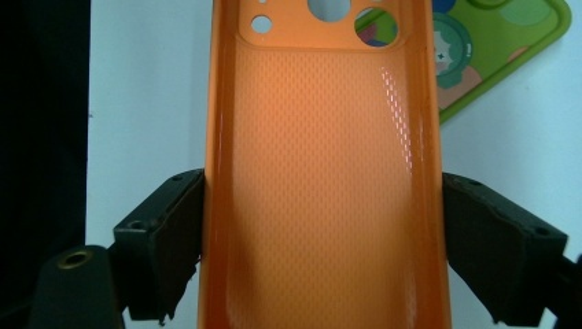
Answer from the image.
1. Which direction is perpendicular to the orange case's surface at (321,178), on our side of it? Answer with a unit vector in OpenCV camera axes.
x=0.01, y=-0.18, z=-0.98
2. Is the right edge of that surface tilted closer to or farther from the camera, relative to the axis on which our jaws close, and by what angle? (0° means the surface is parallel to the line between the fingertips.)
0 deg
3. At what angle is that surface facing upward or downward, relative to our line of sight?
upward by 8 deg
